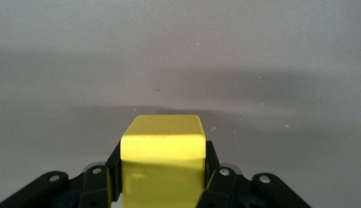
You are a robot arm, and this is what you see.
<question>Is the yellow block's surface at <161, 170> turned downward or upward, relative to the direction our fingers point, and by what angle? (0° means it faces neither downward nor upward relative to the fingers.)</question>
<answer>4° up.</answer>
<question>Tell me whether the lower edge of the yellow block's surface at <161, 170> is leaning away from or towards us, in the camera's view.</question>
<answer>Away.</answer>
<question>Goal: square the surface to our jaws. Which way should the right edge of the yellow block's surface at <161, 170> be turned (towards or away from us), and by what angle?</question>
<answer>Turn it 2° towards us.</answer>
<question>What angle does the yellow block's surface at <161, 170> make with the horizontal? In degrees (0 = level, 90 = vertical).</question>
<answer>9°.</answer>
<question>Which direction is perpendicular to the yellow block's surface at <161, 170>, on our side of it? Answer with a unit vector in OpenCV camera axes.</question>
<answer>[0.04, 0.18, -0.98]</answer>
